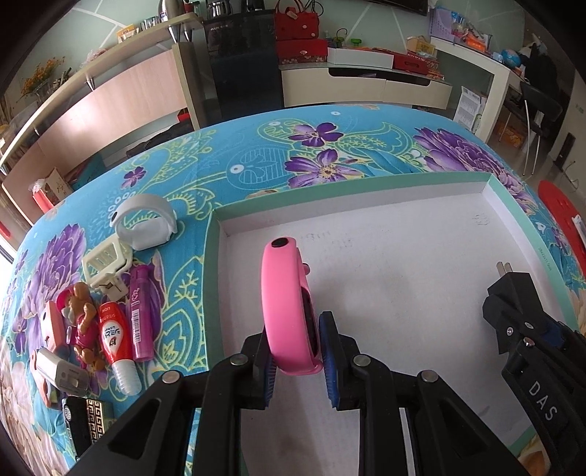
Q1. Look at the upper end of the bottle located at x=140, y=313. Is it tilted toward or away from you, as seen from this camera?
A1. Away from me

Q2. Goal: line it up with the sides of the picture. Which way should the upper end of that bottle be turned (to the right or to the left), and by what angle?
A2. Turn it 3° to the right

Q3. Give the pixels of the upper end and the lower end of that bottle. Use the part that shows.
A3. x=140, y=264 and x=144, y=361

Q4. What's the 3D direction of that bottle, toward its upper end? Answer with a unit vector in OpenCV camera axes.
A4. [-0.35, -0.73, 0.59]

